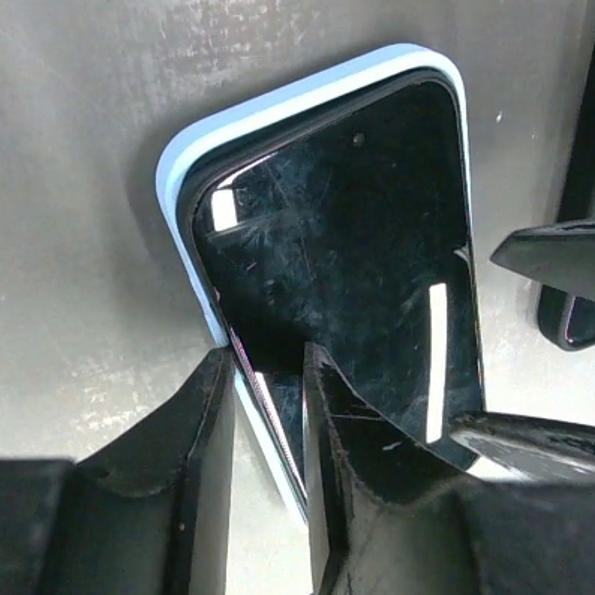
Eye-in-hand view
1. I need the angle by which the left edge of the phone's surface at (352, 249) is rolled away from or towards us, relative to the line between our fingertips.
Towards us by 25°.
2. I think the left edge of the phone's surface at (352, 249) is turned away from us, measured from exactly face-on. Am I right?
No.
